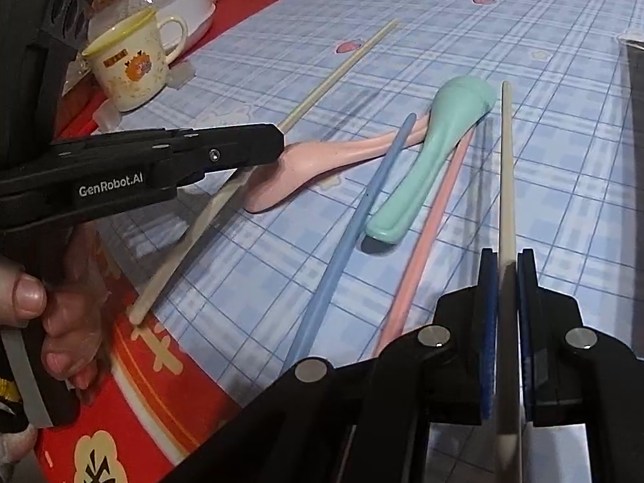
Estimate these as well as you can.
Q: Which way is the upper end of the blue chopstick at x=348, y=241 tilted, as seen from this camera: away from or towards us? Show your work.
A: Ends: upper x=414, y=113; lower x=291, y=370
Axis, lower to upper (right, down, forward): x=0.44, y=-0.80, z=0.40
Result: Away.
